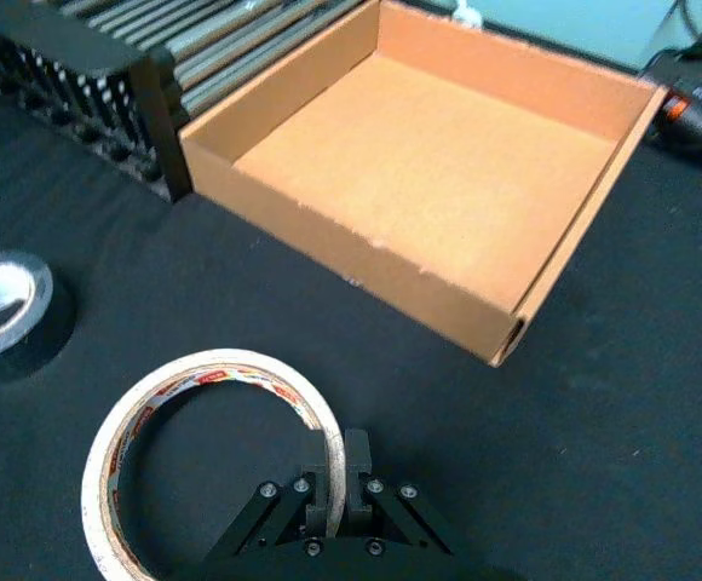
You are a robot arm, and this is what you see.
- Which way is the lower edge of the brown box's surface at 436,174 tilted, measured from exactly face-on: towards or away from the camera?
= Towards.
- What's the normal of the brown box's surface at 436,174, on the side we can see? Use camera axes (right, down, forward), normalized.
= [0.03, -0.58, -0.81]
